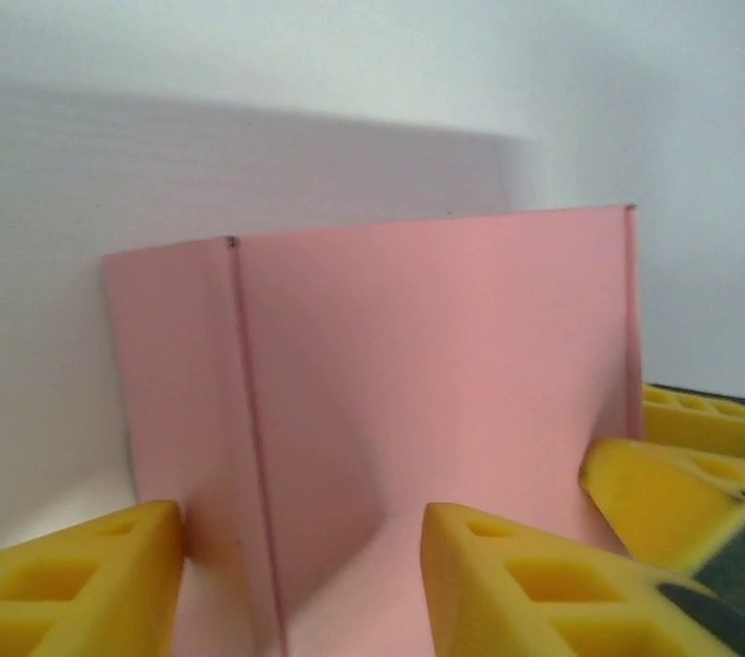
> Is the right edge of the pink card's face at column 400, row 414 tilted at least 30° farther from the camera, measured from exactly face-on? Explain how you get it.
Normal (right, down, forward): x=0.75, y=0.04, z=-0.66
Result: yes
